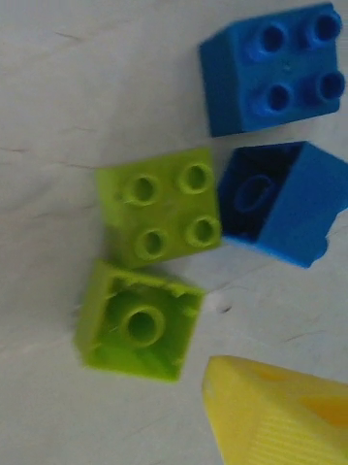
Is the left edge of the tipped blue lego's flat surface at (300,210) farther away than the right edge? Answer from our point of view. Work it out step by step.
Normal (right, down, forward): (0.46, 0.16, -0.87)
Result: no
